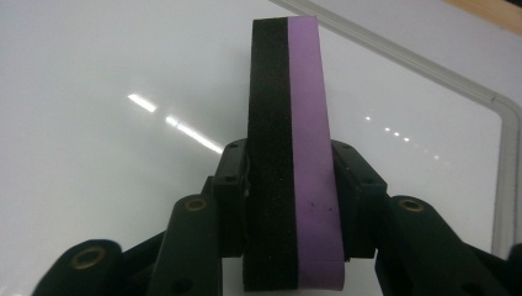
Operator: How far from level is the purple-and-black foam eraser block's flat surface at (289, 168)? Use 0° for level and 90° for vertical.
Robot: 11°
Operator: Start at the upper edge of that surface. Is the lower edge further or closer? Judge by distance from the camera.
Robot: closer
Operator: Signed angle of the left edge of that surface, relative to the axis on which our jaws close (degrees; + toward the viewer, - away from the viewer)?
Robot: -3
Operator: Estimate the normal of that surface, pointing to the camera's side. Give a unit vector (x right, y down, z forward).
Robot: [-0.04, -0.43, -0.90]
